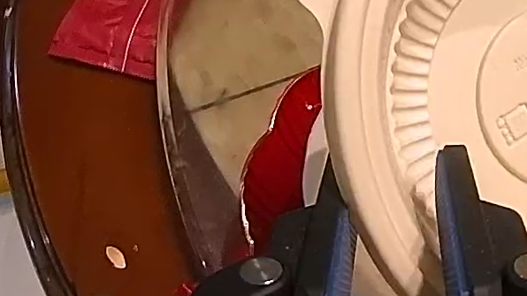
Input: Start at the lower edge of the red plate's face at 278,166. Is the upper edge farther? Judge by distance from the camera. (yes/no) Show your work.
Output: Normal (right, down, forward): x=0.23, y=-0.44, z=-0.87
Result: Yes
